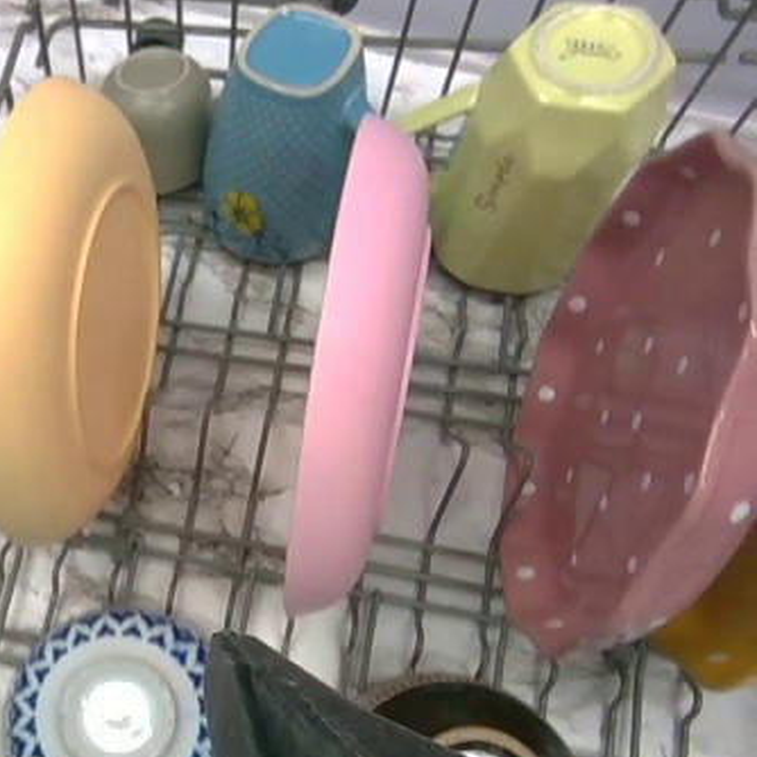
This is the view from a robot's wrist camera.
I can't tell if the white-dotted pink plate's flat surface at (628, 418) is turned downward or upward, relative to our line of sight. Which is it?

Up

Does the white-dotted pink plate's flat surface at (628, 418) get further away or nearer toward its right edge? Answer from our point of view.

Nearer

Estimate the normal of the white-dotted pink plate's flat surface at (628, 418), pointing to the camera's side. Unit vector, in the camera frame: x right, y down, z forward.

[-0.97, -0.21, -0.13]

